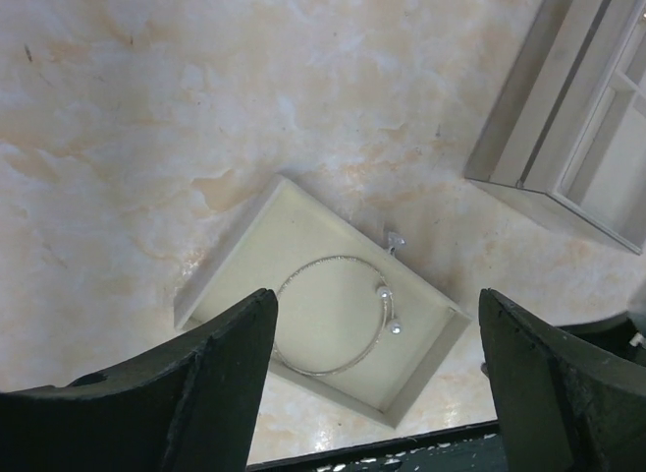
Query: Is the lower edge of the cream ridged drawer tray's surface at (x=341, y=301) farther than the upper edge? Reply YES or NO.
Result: YES
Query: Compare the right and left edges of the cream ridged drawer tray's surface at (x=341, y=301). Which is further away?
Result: The right edge
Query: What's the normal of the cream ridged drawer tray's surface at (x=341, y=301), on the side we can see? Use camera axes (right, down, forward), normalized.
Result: (0.30, 0.24, -0.92)
